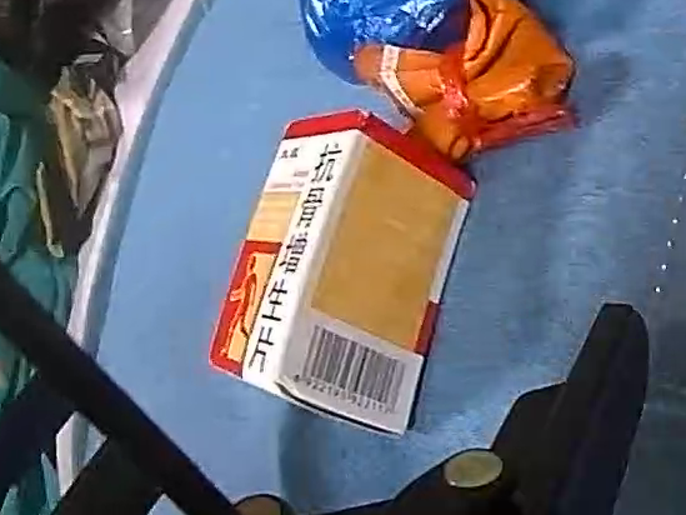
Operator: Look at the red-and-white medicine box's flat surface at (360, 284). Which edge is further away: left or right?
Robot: Right.
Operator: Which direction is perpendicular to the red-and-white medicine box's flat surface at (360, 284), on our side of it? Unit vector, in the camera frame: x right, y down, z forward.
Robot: [0.47, -0.01, -0.88]
